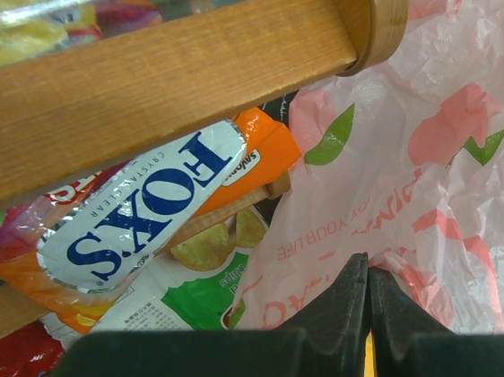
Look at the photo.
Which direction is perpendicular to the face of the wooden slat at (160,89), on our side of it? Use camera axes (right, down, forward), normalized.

[0.19, -0.07, -0.98]

